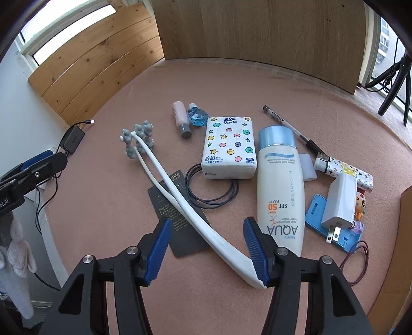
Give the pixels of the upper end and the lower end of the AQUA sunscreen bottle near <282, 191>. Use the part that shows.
<273, 125> and <282, 257>
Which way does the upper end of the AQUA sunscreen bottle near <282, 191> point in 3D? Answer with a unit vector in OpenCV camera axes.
[0.09, -0.90, 0.44]
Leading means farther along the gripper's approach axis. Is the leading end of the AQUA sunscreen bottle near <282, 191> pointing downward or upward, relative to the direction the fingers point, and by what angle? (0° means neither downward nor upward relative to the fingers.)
53° up
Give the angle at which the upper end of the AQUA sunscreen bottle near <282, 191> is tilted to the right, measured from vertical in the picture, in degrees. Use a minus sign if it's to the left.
-4
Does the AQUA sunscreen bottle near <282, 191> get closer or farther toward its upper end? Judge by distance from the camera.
farther
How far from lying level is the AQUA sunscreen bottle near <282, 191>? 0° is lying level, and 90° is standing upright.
3°
